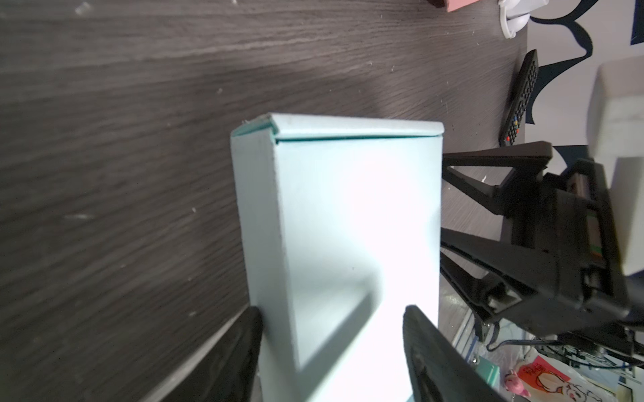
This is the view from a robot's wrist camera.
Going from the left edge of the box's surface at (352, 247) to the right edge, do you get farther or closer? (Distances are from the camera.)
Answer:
Farther.
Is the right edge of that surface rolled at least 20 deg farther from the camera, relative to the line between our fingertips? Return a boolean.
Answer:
True
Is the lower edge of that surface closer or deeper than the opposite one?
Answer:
Deeper.
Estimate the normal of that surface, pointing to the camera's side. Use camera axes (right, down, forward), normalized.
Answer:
(0.58, 0.11, -0.81)
